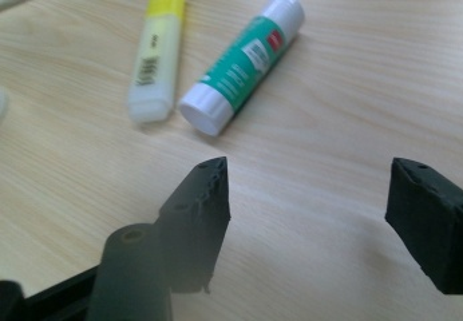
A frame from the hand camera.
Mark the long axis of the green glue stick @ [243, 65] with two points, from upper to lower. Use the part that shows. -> [297, 1] and [193, 125]
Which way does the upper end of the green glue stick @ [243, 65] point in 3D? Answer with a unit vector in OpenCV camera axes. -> (0.56, -0.78, 0.26)
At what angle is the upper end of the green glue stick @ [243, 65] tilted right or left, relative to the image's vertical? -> 40 deg right
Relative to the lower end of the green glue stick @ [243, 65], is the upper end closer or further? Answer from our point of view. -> further
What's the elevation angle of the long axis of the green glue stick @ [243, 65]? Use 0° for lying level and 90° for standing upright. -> 1 deg
